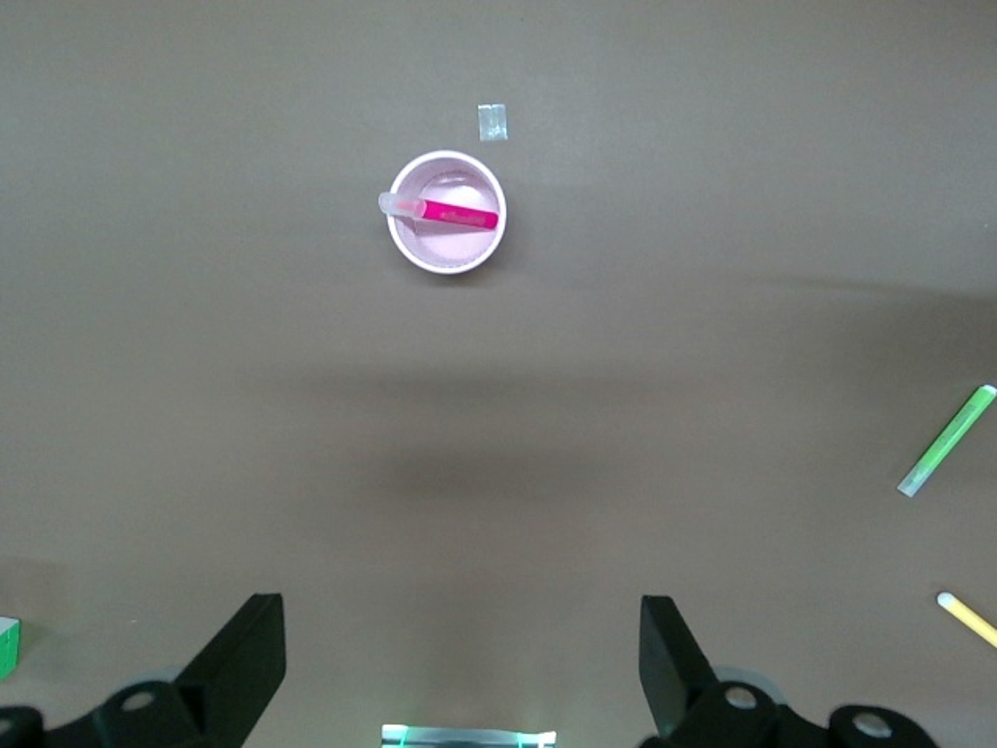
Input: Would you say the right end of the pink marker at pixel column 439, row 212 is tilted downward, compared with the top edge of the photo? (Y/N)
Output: Y
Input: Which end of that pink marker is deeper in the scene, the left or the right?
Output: the right end
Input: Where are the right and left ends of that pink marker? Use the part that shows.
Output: column 497, row 221 and column 378, row 202
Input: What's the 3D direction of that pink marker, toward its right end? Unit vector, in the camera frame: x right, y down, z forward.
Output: x=0.66, y=-0.09, z=0.75
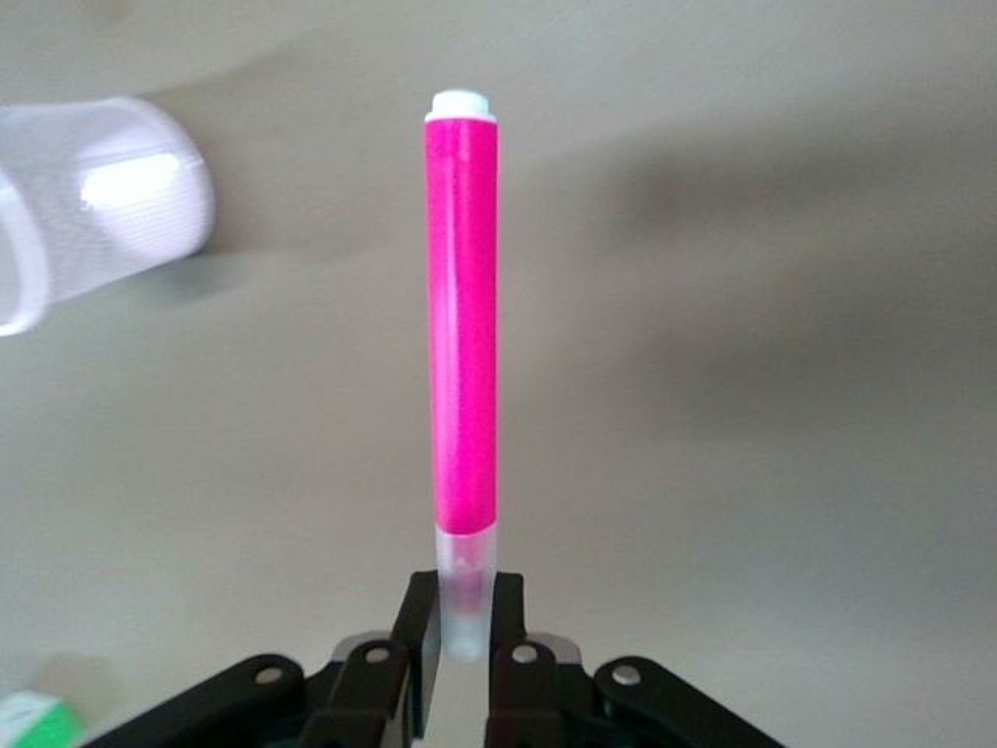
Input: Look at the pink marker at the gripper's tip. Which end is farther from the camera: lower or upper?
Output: the lower end
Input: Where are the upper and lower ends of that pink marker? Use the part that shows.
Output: column 459, row 91 and column 468, row 660
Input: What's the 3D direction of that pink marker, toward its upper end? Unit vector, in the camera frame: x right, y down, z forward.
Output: x=0.00, y=-0.94, z=-0.35
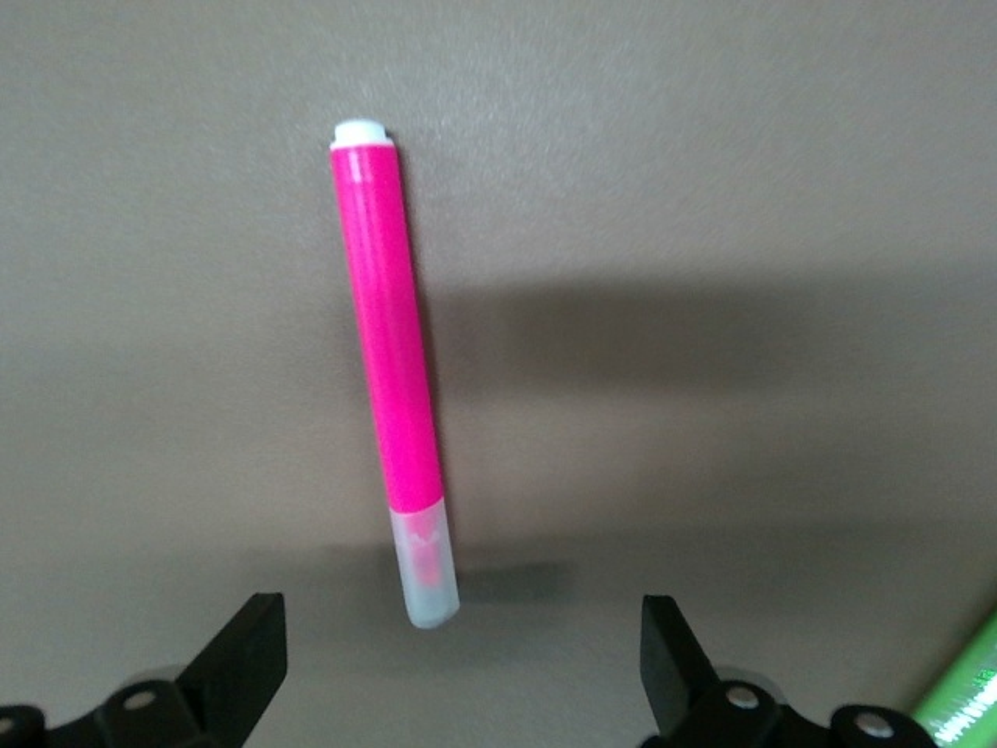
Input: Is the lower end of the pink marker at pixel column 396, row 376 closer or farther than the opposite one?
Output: farther
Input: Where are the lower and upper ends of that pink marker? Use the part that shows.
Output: column 433, row 626 and column 360, row 119
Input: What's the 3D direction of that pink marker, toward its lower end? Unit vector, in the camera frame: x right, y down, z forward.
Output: x=0.09, y=0.96, z=0.26
